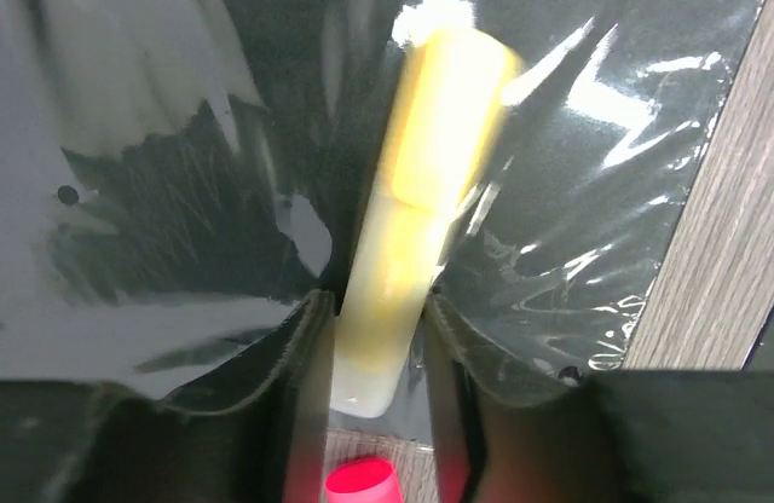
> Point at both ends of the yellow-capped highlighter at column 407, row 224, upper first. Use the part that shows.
column 474, row 29 and column 344, row 412
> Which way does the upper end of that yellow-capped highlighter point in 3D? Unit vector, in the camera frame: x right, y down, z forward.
(0.30, -0.90, -0.30)
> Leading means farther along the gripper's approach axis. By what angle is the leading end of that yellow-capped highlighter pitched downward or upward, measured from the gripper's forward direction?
up by 58°
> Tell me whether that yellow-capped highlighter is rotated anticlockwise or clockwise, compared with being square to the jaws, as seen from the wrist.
clockwise
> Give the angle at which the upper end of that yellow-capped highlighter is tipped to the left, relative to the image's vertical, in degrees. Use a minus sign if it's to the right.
-19
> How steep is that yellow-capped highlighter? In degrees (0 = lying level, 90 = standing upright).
1°
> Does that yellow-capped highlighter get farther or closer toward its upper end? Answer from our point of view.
closer
